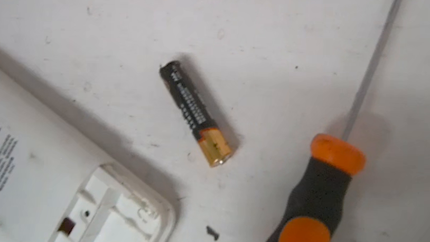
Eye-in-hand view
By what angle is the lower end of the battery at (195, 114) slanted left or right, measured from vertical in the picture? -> 31° right.
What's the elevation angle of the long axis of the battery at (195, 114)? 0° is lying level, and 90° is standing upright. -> 1°.
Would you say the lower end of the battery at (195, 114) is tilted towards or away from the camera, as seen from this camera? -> Towards.
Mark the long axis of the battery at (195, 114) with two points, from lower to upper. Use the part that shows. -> (224, 162) and (166, 64)
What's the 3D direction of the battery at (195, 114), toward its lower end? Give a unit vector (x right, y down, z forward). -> (0.52, 0.81, -0.27)
